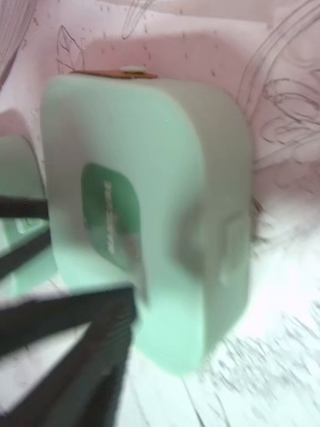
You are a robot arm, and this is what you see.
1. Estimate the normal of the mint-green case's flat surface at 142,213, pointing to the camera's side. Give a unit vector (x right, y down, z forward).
[-0.75, 0.31, -0.59]
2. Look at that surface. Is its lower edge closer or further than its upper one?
further
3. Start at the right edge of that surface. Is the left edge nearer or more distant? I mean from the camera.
more distant
